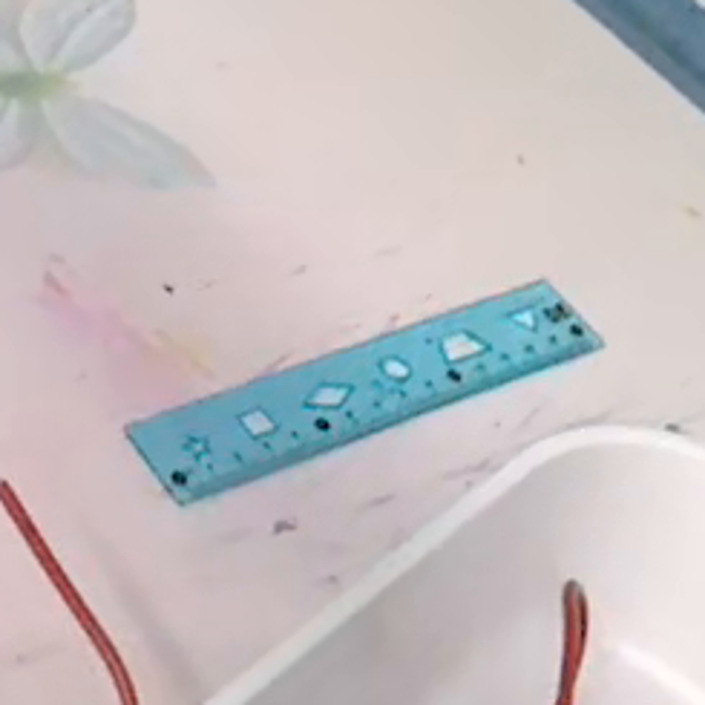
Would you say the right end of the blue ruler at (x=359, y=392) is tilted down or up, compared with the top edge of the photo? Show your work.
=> Ends: right (x=588, y=308); left (x=138, y=473)
Result: Up
